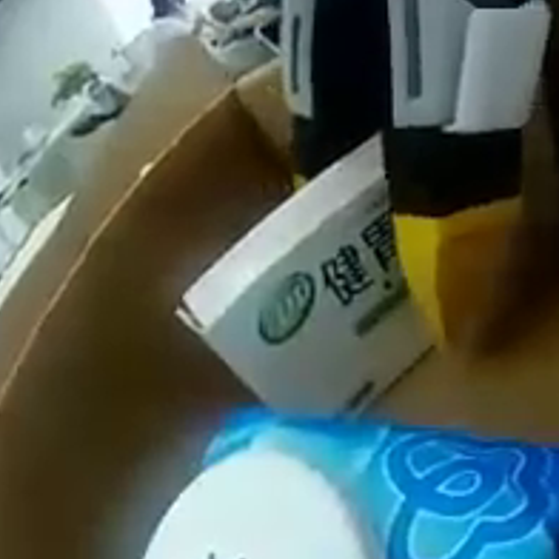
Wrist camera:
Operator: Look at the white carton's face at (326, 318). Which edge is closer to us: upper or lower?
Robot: The upper edge.
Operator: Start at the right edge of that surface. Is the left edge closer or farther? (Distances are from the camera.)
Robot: Closer.
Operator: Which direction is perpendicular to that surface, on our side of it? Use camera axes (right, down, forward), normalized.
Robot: (0.33, 0.25, -0.91)
